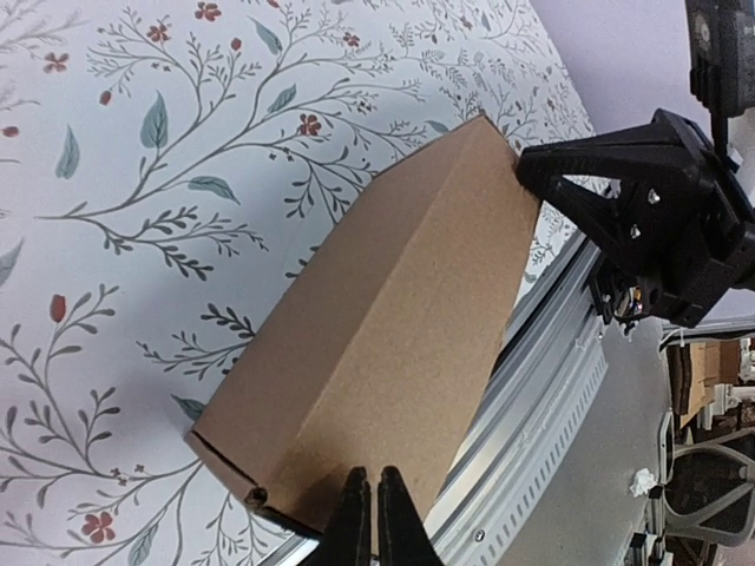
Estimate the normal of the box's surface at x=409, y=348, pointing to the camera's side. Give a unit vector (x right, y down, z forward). (0.54, -0.22, -0.81)
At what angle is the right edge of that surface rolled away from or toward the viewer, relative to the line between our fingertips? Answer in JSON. {"direction": "away", "degrees": 32}
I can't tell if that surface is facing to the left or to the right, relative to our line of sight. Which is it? Right
